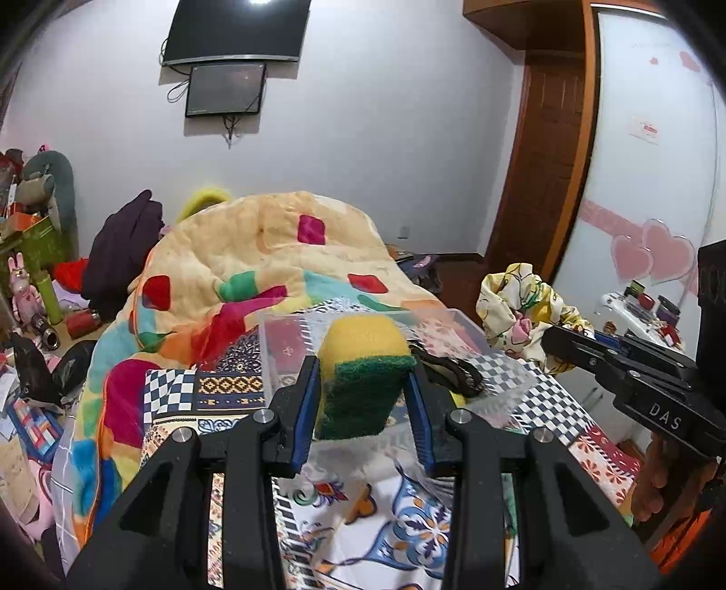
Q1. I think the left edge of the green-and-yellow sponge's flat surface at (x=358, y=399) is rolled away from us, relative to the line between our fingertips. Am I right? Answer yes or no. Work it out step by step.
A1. Normal (right, down, forward): [0.18, 0.56, -0.81]
Line between the fingertips: [1.00, 0.01, 0.01]
Result: No.

